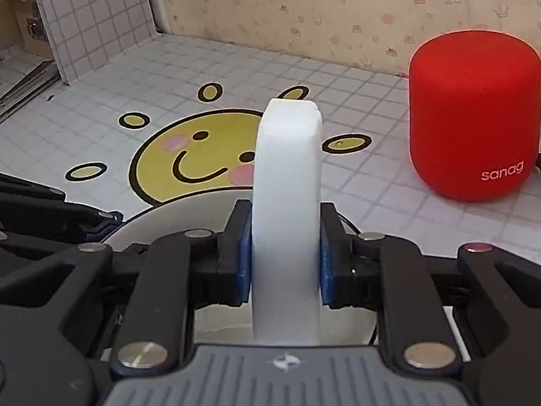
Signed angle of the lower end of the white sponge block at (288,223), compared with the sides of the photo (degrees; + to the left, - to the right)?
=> 1
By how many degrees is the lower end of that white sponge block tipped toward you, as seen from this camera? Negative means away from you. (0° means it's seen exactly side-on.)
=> -6
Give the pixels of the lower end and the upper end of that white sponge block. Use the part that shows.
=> (285,345) and (292,99)
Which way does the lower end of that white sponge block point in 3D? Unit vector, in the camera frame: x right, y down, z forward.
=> [-0.03, 1.00, 0.06]
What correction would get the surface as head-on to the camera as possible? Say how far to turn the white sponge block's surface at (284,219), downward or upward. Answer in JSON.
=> {"turn": "up", "degrees": 5}
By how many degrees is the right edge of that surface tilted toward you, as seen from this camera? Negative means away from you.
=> 2
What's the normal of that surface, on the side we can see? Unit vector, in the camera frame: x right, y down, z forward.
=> [-0.07, 0.06, -1.00]
